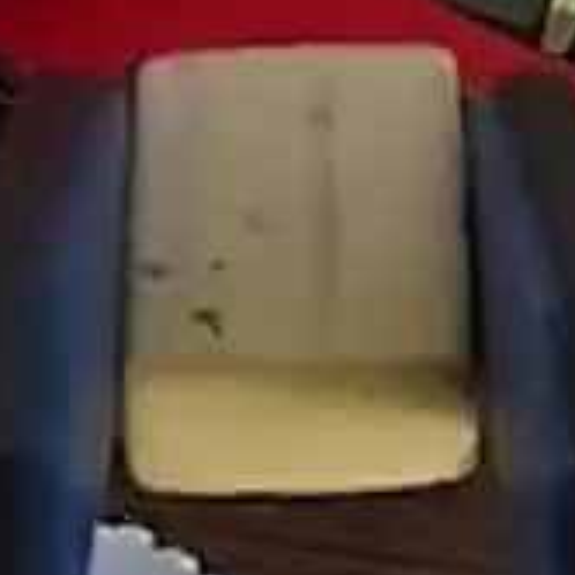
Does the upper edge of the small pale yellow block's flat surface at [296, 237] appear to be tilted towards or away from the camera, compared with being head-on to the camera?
Away.

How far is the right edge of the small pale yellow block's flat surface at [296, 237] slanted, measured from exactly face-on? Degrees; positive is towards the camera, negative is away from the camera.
2

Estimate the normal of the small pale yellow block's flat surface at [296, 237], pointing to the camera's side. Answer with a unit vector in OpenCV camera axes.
x=-0.02, y=-0.72, z=-0.70

